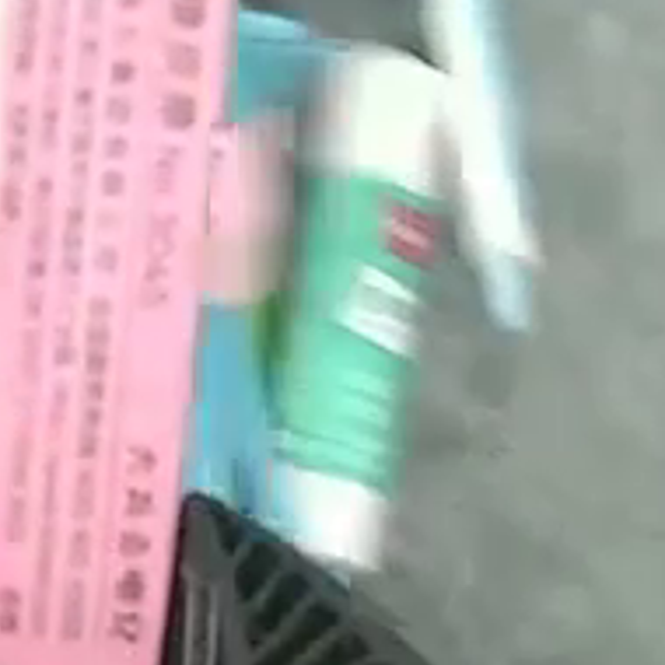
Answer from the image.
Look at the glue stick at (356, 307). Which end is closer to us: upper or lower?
lower
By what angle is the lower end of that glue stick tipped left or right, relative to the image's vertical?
7° left
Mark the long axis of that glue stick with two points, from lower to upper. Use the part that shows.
(324, 566) and (388, 48)
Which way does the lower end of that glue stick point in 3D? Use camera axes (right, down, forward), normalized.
(-0.12, 0.98, -0.16)
